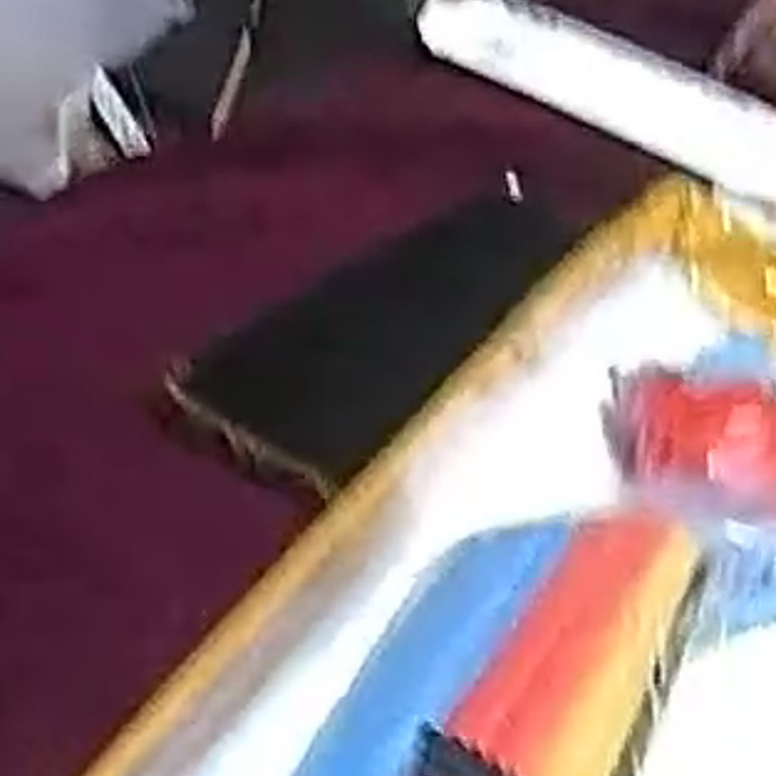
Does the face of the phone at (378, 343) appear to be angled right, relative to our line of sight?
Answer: Yep.
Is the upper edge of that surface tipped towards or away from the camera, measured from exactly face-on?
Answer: Away.
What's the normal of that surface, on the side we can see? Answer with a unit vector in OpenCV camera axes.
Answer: x=0.28, y=-0.80, z=-0.53
